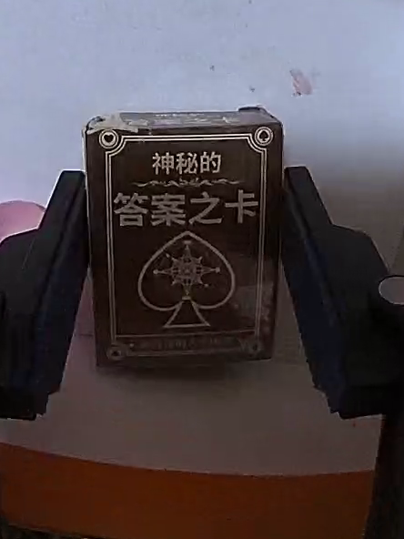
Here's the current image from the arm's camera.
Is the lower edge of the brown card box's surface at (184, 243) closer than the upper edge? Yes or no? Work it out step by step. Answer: Normal (right, down, forward): [0.14, 0.31, -0.94]
Result: No
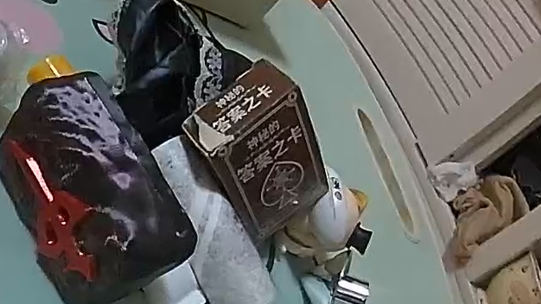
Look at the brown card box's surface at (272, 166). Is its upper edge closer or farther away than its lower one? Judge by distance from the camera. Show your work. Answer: Normal (right, down, forward): [0.59, 0.51, -0.63]
Result: Closer
